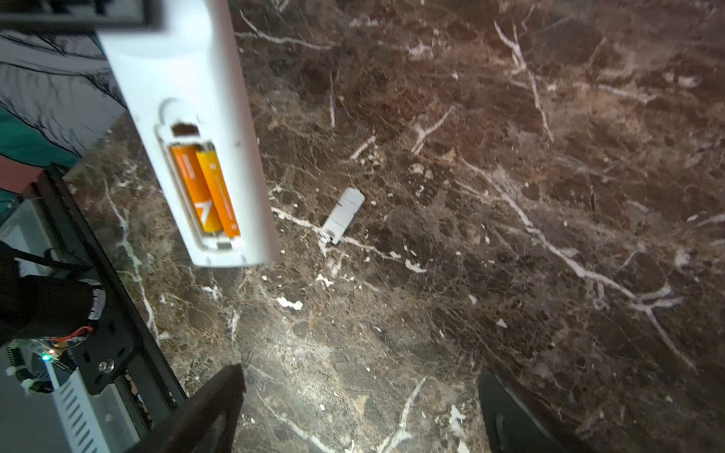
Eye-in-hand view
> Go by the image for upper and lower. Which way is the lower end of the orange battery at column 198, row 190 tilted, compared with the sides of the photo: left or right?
right
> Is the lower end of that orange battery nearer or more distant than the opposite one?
more distant
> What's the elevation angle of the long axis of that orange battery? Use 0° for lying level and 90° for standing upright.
50 degrees
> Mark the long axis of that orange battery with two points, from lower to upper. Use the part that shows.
column 214, row 232 and column 179, row 143
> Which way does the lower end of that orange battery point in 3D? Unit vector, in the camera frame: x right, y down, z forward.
[0.05, 0.85, 0.52]
